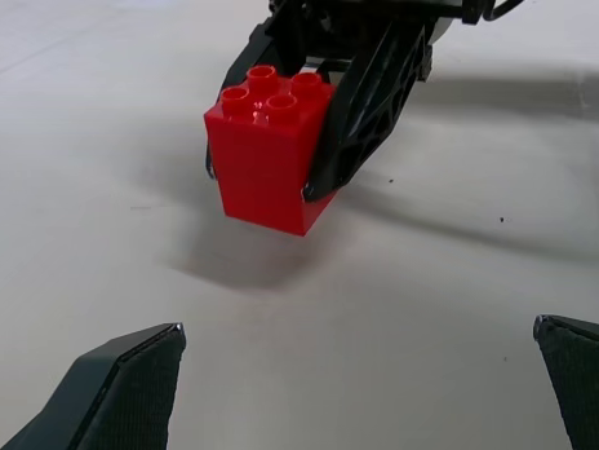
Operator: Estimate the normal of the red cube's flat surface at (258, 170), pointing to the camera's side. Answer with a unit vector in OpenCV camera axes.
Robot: [-0.36, 0.55, -0.75]
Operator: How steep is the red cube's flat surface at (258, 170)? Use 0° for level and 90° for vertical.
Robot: 90°
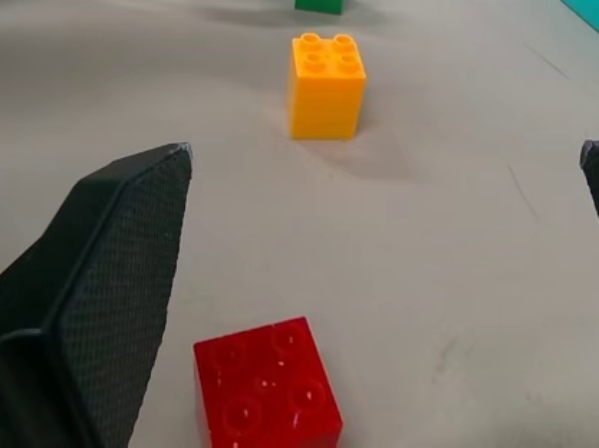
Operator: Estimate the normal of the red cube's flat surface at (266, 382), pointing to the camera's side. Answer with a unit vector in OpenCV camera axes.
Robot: [0.09, -0.61, -0.79]
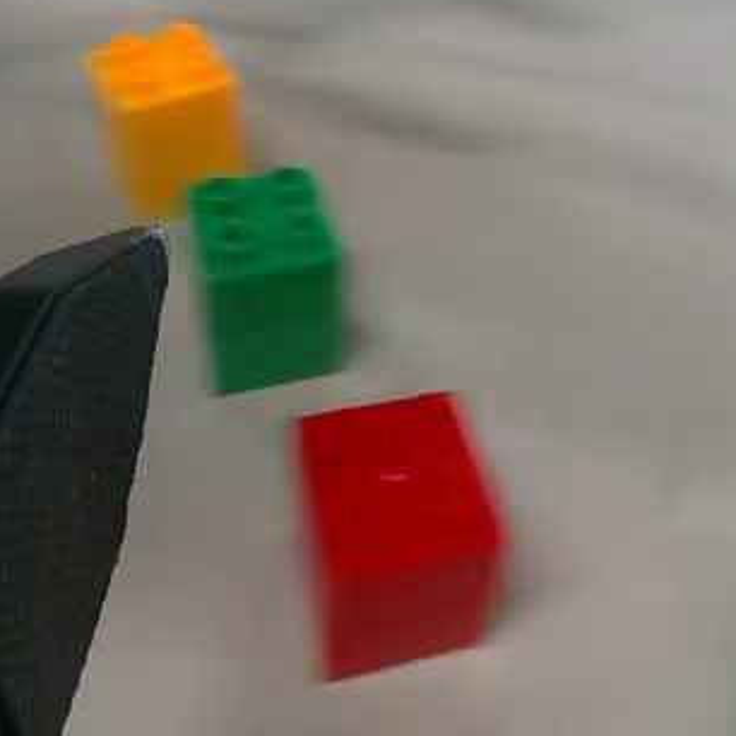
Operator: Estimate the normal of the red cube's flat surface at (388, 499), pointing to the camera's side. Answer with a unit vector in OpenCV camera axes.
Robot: [0.01, -0.57, -0.82]
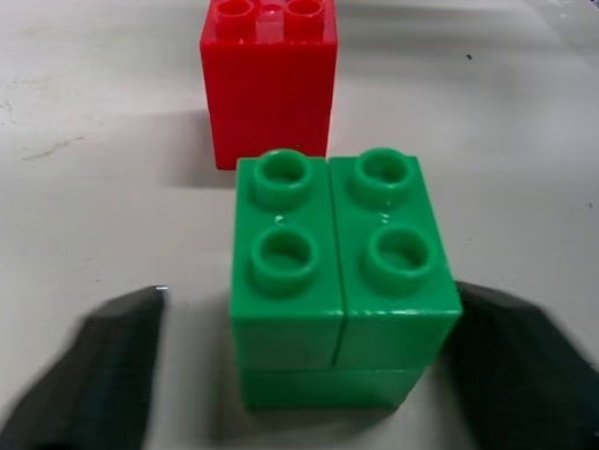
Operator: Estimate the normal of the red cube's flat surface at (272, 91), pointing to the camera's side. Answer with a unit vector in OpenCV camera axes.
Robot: [0.04, 0.69, -0.72]
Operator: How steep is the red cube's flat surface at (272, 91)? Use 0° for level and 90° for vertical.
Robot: 85°
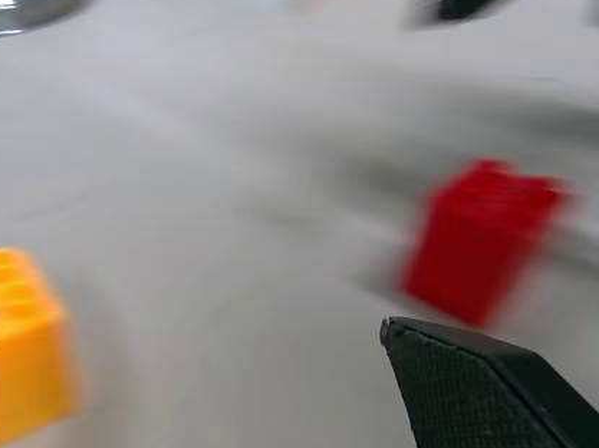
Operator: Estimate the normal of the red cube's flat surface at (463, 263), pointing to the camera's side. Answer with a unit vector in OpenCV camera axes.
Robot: [-0.52, 0.28, -0.81]
